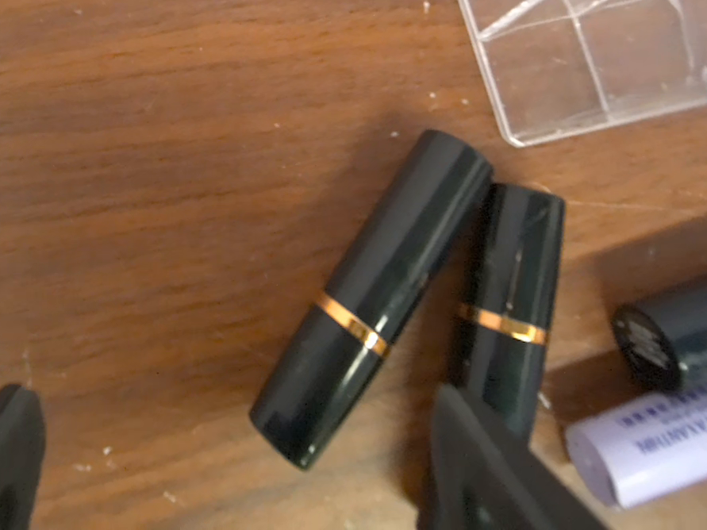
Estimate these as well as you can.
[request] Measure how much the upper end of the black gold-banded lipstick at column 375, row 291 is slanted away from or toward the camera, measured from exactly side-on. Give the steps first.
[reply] Ends: upper column 467, row 144; lower column 276, row 449
Axis, lower to upper (right, down, forward): x=0.58, y=-0.81, z=0.08
Result: away from the camera by 4°
